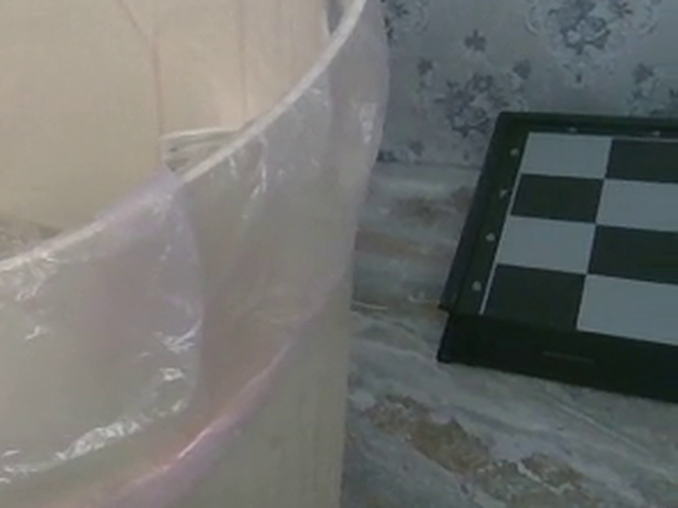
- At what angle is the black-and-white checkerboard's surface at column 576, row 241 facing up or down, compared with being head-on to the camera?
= Up by 49°.
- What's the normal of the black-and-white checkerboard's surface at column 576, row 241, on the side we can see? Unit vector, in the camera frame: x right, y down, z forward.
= [-0.04, -0.74, -0.67]
